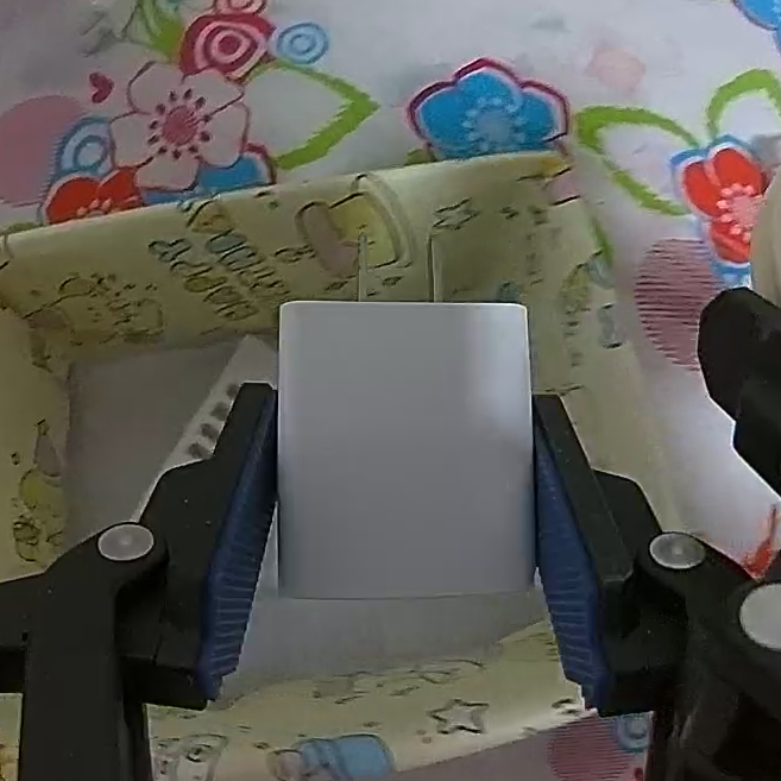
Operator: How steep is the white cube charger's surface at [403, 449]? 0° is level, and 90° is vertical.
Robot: 10°
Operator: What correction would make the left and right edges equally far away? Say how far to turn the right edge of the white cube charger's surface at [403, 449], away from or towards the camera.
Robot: Turn it 2° towards the camera
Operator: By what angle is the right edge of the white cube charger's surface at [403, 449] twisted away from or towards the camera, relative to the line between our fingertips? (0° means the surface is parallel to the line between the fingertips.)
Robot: 0°
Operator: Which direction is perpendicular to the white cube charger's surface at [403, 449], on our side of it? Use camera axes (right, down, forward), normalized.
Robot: [0.01, -0.08, -1.00]
